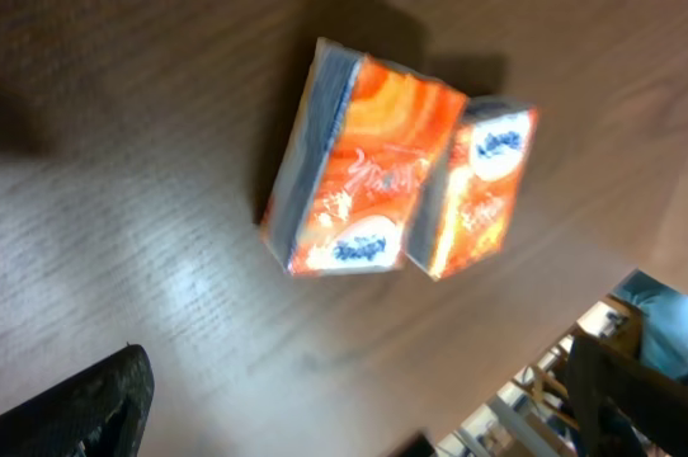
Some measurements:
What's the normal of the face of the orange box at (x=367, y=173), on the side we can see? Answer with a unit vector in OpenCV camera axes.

x=0.49, y=0.47, z=-0.73

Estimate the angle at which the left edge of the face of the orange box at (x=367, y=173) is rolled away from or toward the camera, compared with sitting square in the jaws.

31° toward the camera.

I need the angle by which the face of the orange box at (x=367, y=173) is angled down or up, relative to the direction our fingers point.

8° down.

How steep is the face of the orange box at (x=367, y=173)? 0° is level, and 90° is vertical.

3°.

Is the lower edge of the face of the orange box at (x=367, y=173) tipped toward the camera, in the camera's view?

No.

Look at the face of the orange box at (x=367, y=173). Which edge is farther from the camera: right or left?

The right edge.

